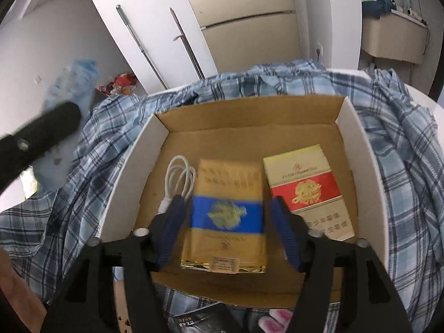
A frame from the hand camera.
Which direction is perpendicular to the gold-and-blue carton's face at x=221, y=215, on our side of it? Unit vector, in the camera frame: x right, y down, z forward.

[0.01, -0.49, -0.87]

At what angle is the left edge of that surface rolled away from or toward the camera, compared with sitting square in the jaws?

toward the camera by 2 degrees

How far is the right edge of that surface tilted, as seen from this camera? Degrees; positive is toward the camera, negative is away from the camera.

0

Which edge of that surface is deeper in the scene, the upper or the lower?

the upper edge

